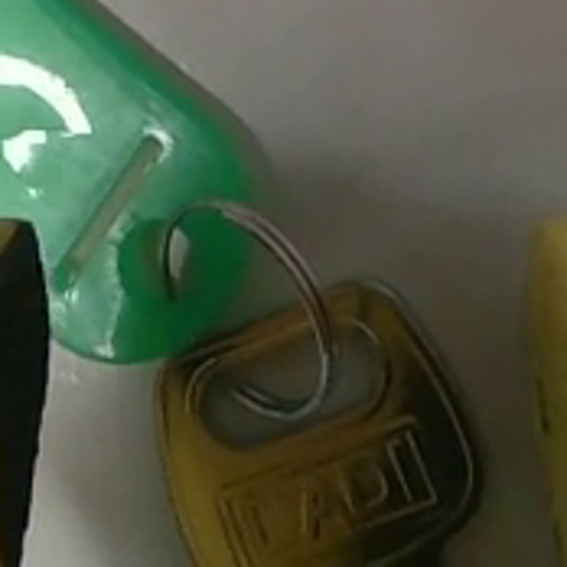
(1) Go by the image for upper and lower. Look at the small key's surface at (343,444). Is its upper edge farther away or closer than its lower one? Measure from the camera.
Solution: Closer.
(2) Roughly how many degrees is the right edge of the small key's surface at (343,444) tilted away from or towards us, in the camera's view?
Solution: Towards us by 14°.
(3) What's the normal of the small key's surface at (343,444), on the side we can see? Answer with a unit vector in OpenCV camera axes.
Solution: [-0.28, 0.11, -0.95]
